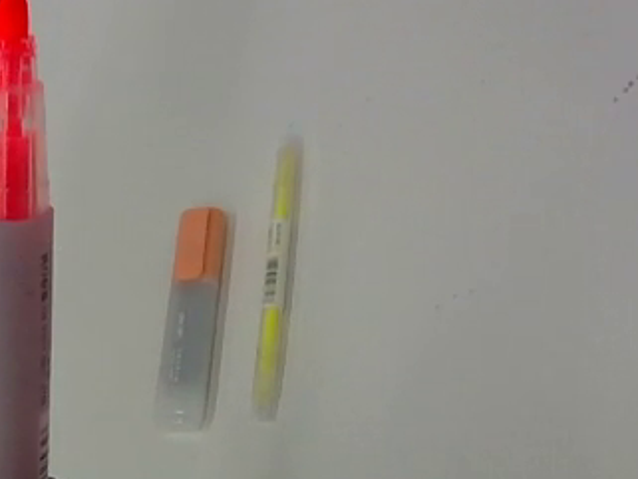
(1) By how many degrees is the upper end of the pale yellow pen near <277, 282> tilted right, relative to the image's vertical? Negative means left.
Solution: 5
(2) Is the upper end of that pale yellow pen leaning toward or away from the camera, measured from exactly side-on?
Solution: away
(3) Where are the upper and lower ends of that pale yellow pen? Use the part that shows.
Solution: <289, 138> and <265, 418>
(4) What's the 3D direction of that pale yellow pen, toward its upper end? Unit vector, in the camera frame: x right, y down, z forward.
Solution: (0.03, -0.84, 0.54)
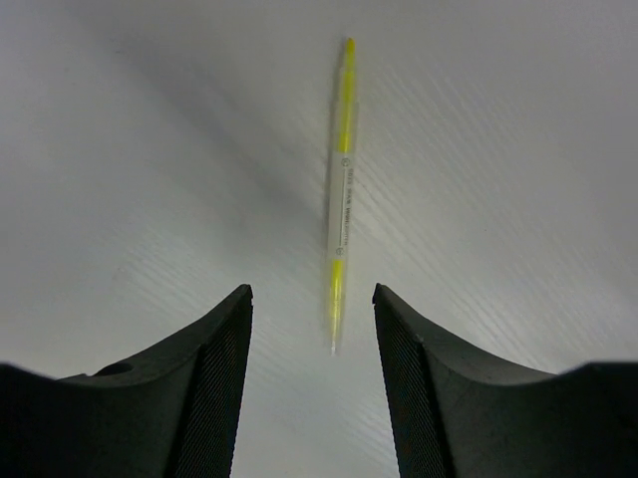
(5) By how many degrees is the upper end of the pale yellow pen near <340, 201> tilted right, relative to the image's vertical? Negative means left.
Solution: 3
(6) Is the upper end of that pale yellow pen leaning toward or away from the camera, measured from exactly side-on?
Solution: toward
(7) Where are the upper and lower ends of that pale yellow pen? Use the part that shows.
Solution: <349, 38> and <332, 353>
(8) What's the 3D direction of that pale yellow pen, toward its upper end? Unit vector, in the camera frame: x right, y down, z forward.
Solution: (0.04, -0.96, -0.29)
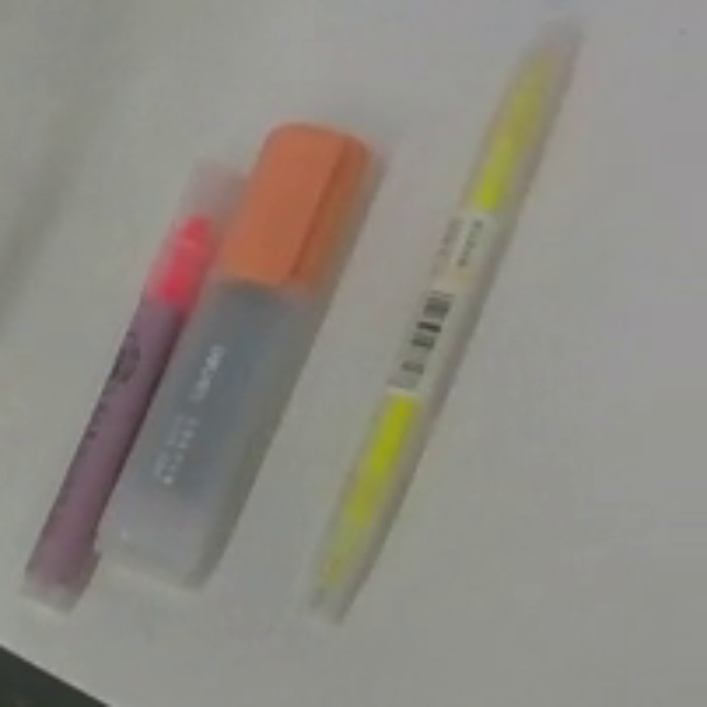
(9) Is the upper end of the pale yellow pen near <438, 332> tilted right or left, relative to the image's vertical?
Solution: right
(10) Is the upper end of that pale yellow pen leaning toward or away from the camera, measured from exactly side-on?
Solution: away
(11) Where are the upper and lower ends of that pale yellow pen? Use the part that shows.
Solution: <561, 27> and <324, 613>
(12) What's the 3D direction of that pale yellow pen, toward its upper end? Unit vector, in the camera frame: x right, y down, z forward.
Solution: (0.32, -0.89, 0.33)
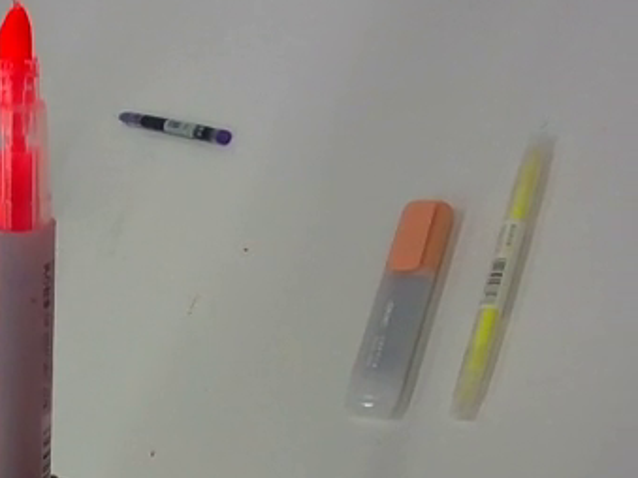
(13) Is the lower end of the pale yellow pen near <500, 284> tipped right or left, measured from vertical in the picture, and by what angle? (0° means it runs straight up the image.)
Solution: 15° left
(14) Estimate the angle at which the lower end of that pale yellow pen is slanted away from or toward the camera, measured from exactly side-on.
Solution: 33° toward
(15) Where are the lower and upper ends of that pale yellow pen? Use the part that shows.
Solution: <463, 419> and <540, 138>
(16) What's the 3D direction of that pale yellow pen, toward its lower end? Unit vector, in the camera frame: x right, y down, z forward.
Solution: (-0.25, 0.81, -0.54)
